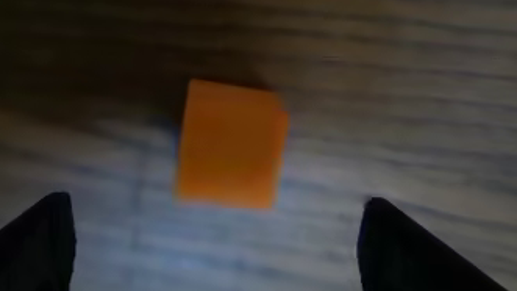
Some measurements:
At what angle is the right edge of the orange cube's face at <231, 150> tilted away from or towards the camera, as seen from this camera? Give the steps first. Normal (right, down, forward): [0.09, 0.29, -0.95]
Result: 3 deg away
